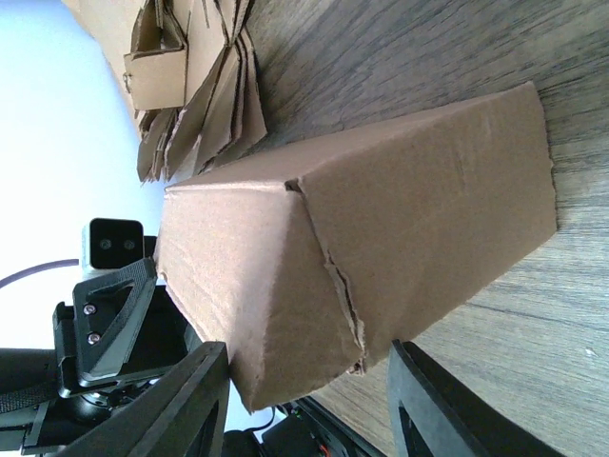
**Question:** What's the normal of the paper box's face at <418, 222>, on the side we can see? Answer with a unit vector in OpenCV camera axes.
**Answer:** [0.49, 0.05, -0.87]

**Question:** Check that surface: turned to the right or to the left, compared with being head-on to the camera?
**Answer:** right

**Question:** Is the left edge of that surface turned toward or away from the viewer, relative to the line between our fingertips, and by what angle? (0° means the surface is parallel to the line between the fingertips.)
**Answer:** 30 deg toward

